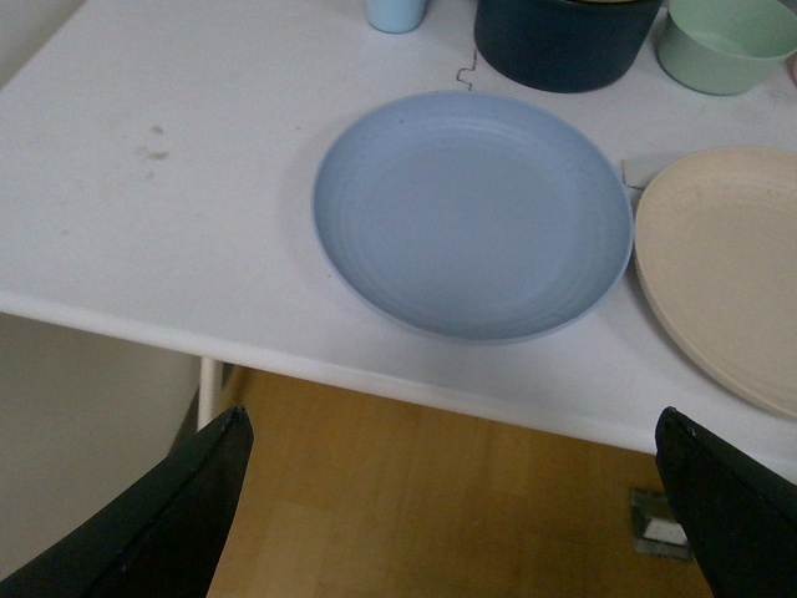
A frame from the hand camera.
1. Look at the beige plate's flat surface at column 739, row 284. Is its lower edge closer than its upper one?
yes
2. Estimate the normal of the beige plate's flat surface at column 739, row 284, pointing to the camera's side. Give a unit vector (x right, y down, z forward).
x=0.03, y=-0.51, z=-0.86
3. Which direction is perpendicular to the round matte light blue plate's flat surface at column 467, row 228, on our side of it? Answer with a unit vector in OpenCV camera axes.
x=0.04, y=-0.50, z=-0.86
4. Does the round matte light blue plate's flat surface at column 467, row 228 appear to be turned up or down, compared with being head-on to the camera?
up
